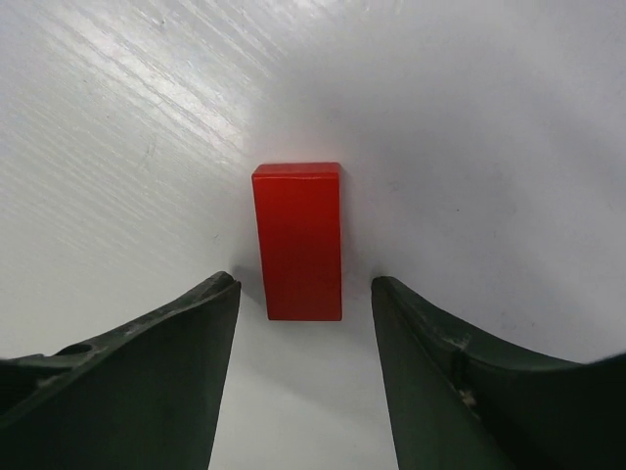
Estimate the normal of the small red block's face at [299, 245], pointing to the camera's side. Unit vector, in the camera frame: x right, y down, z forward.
[-0.06, 0.47, -0.88]
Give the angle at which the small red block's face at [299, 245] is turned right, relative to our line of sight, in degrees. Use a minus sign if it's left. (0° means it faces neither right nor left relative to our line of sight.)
-6
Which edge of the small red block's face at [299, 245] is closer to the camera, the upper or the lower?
Upper
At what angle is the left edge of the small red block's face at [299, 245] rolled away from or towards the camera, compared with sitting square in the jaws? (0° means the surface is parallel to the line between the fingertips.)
Away by 3 deg
